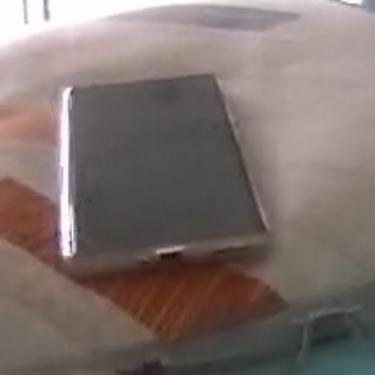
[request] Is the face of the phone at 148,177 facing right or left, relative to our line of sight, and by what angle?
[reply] Left by 4°.
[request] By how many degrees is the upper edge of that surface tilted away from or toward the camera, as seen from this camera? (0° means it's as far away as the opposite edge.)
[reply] Away from the camera by 62°.
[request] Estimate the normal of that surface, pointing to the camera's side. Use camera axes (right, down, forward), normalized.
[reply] x=-0.01, y=-0.88, z=-0.48
